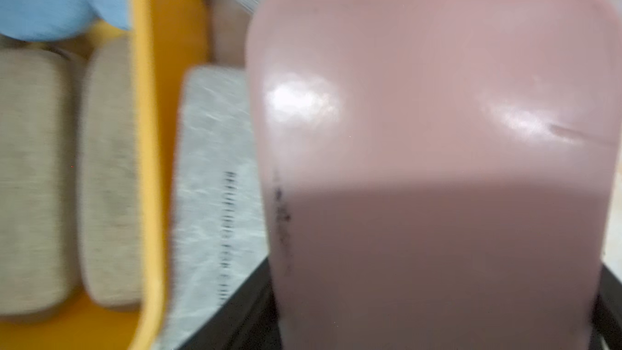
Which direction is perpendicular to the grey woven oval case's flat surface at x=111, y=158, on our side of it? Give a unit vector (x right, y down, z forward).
x=-0.36, y=0.23, z=-0.90

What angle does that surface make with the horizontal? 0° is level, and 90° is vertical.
1 deg.

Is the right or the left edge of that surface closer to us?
The right edge.

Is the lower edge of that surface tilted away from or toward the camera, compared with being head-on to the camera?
Away from the camera.

